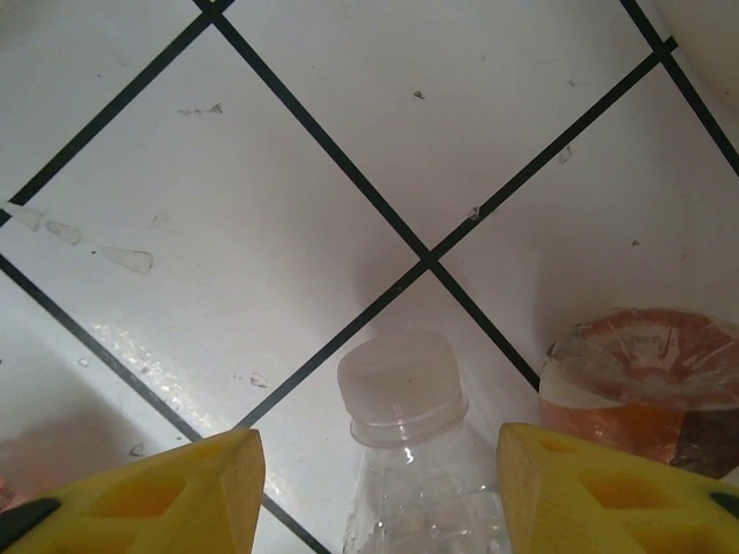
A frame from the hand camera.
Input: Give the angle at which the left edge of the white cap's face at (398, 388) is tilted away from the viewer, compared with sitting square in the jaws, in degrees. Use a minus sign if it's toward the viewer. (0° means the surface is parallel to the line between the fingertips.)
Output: -4
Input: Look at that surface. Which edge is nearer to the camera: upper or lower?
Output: Upper
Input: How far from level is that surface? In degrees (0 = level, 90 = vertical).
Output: 2°
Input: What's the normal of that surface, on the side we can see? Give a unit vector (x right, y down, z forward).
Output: [0.05, 0.14, -0.99]
